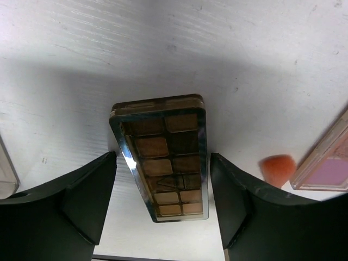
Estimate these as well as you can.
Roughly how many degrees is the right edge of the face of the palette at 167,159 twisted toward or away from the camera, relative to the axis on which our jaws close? 0 degrees
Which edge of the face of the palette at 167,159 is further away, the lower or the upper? Lower
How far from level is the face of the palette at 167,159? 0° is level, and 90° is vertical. 3 degrees
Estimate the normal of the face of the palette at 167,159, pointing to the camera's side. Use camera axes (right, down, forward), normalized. [0.01, 0.65, -0.76]
